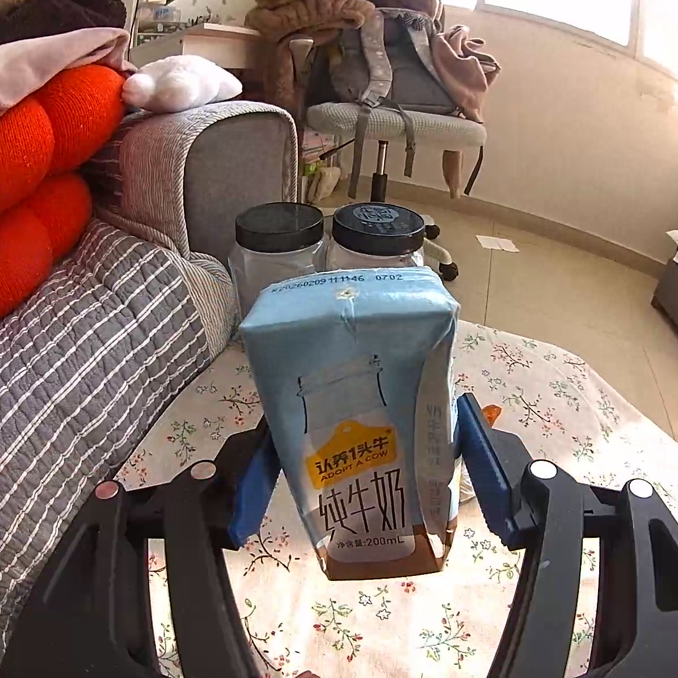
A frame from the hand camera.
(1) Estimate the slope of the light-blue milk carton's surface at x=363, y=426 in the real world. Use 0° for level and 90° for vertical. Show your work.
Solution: Normal (right, down, forward): [0.01, 0.31, -0.95]
Up: [0.04, -0.75, -0.66]
Result: 67 degrees
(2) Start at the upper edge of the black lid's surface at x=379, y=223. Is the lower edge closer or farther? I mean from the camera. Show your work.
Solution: Normal (right, down, forward): [0.03, -0.74, -0.67]
Result: closer
